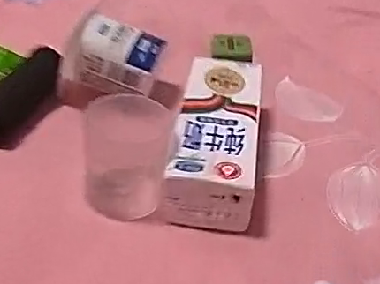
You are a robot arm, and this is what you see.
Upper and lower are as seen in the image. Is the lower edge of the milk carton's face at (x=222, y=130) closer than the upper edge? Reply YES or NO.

YES

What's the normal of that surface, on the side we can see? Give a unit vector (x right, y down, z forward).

(0.05, -0.76, -0.65)

